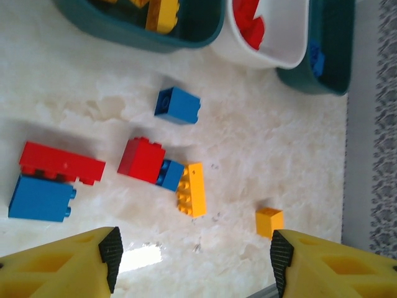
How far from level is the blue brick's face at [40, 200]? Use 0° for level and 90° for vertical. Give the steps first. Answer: Normal (right, down, forward): (0.61, 0.01, -0.79)
Up: (0.61, 0.02, -0.79)
Result: 1°
